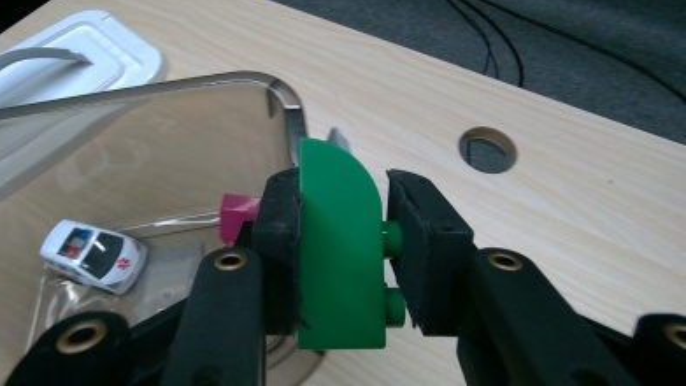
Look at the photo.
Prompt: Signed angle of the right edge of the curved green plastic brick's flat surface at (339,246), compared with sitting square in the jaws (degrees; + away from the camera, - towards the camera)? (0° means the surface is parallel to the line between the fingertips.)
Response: 1

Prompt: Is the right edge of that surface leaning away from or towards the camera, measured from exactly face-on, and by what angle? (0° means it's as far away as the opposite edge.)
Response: 5 degrees away

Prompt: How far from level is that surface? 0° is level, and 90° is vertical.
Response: 14 degrees

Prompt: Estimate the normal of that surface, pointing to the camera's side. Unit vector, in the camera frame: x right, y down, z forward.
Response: (0.10, -0.26, -0.96)

